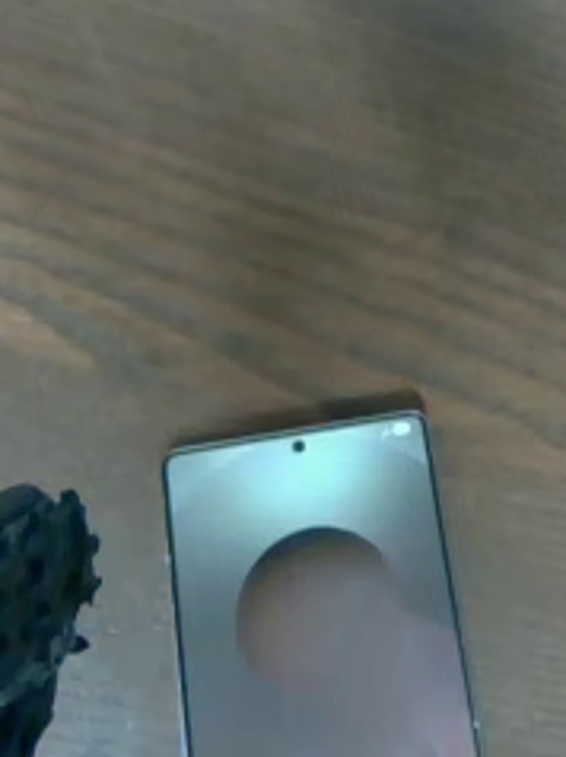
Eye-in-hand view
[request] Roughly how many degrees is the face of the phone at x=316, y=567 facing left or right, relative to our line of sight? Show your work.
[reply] Normal (right, down, forward): x=0.03, y=-0.14, z=-0.99
Result: 3° right
